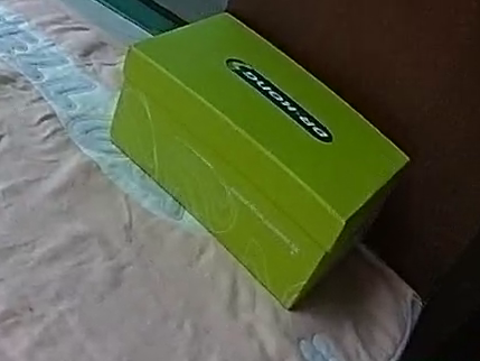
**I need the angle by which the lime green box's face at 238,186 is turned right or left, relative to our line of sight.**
left by 35°

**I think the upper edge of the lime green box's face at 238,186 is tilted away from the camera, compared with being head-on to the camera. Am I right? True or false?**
false

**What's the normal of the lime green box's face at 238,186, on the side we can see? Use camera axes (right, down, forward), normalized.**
x=-0.55, y=0.31, z=-0.78

